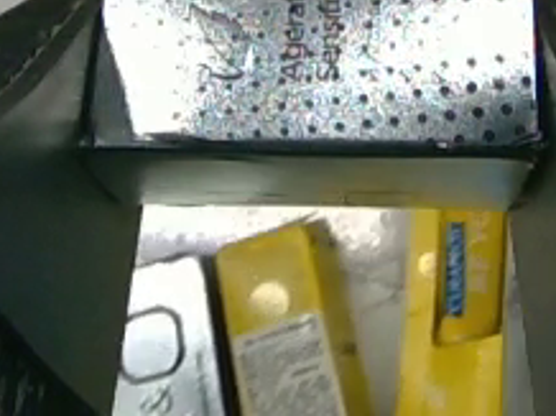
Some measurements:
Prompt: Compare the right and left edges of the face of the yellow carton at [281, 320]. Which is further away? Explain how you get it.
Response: Normal (right, down, forward): (-0.27, -0.16, -0.95)
Result: left

